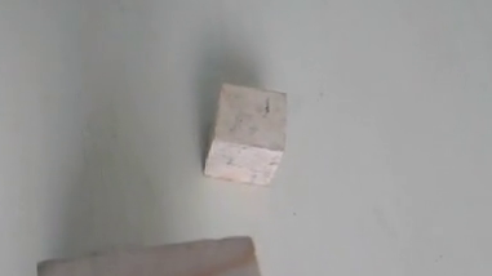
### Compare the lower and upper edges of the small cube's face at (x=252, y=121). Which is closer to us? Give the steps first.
Normal (right, down, forward): (0.18, -0.53, -0.83)
Result: The lower edge.

